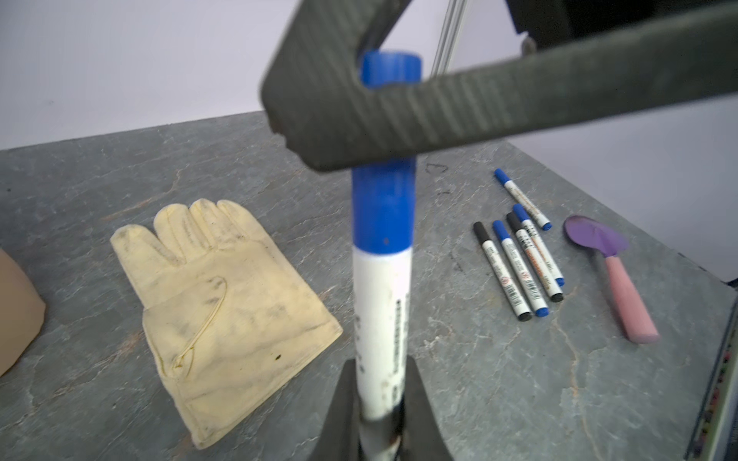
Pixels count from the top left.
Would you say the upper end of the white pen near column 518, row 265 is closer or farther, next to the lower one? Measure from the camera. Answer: farther
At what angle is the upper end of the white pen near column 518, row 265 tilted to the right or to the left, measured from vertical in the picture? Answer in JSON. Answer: {"direction": "left", "degrees": 27}
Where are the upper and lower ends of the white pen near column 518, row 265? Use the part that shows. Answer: column 495, row 220 and column 544, row 316
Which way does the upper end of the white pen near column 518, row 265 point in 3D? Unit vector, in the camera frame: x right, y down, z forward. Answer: x=-0.06, y=-0.73, z=0.68
